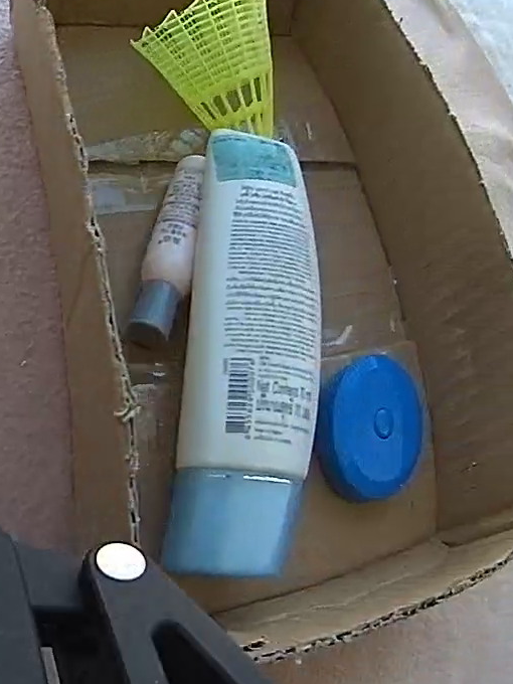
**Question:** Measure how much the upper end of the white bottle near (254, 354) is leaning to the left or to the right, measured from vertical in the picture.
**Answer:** 4 degrees to the right

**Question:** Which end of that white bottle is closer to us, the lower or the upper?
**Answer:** the lower end

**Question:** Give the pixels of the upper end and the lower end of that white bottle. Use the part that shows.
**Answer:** (247, 129) and (219, 578)

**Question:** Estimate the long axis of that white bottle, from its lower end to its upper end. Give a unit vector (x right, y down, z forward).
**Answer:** x=0.02, y=-0.94, z=0.35

